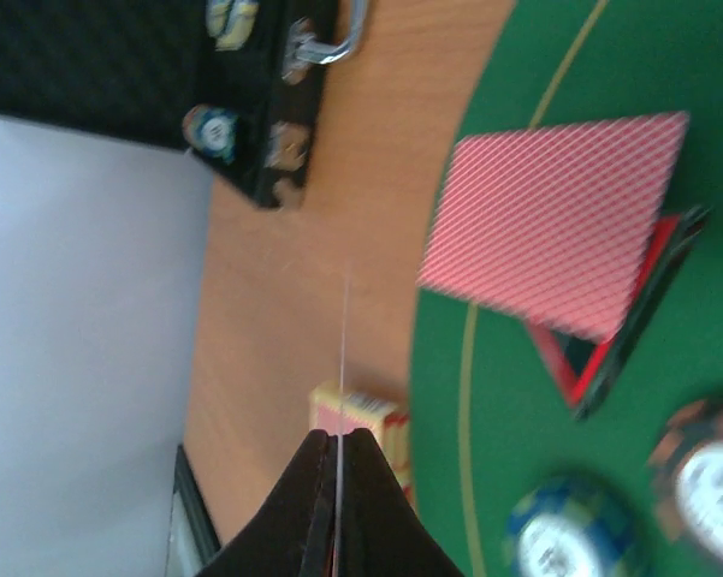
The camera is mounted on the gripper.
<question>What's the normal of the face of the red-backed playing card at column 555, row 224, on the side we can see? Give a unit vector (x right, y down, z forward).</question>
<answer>(-0.81, -0.19, -0.56)</answer>
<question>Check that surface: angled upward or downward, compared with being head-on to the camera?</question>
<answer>Upward.</answer>
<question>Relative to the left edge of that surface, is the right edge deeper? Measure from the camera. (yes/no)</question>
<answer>No.</answer>
